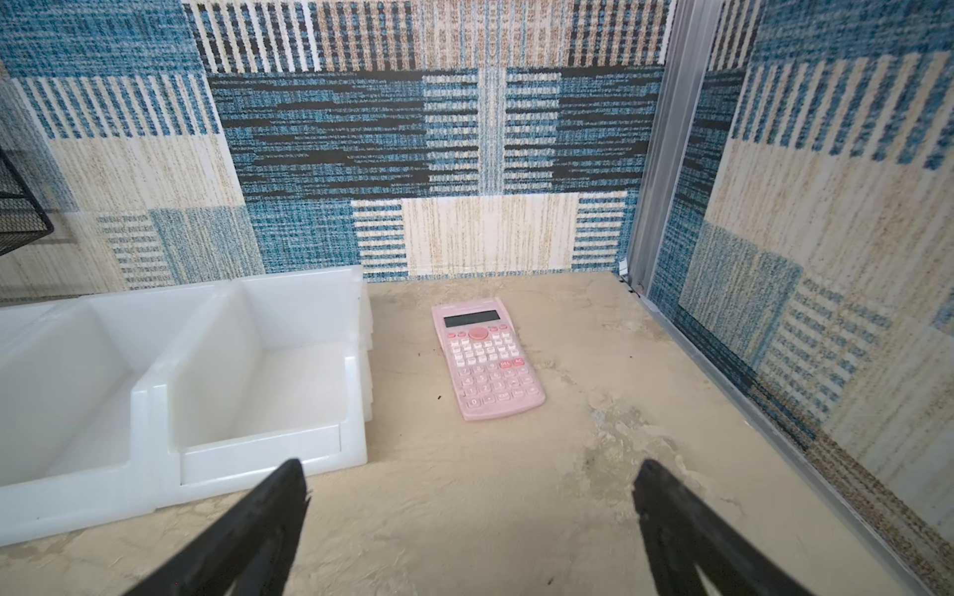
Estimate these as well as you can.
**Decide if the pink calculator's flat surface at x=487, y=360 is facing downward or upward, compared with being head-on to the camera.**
Up

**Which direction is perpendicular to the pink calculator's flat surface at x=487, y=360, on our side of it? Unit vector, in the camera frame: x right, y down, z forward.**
(0.01, -0.84, -0.55)

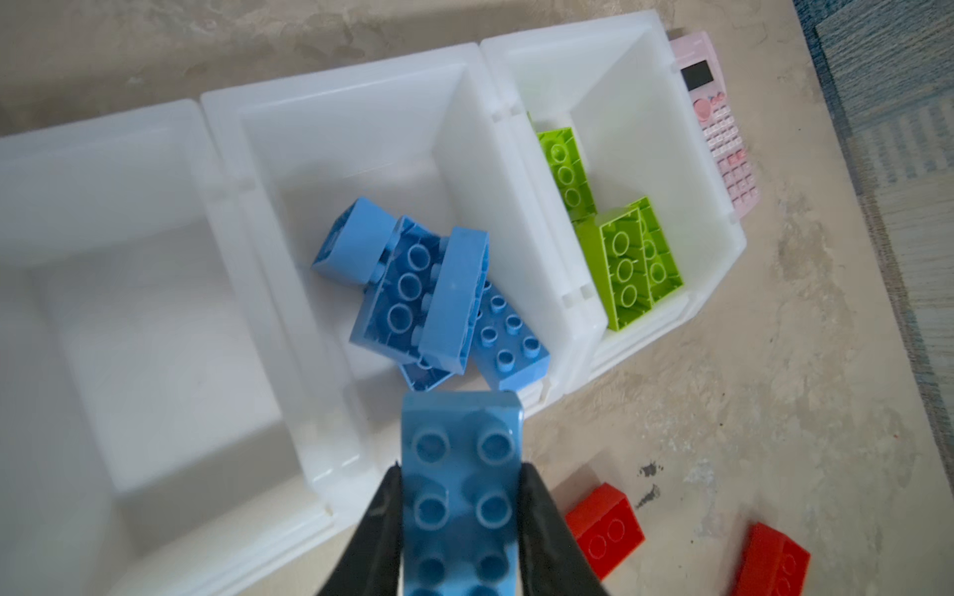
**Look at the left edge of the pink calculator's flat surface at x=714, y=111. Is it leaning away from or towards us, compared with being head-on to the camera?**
Towards

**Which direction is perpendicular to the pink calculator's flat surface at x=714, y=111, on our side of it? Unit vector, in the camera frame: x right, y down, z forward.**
(0.36, -0.06, -0.93)

